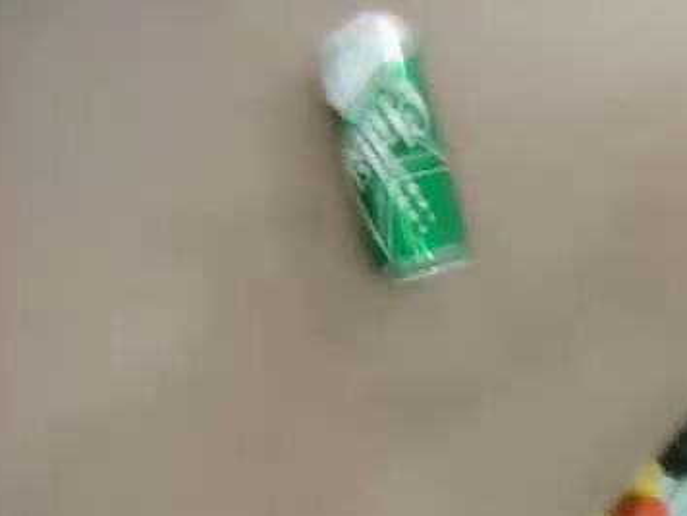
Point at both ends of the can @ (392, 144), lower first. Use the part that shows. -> (429, 274) and (358, 14)
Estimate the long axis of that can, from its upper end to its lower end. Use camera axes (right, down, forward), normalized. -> (0.30, 0.95, -0.10)
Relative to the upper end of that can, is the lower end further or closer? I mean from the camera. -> Closer.
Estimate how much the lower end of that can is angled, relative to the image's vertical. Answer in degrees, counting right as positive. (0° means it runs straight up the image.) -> 15
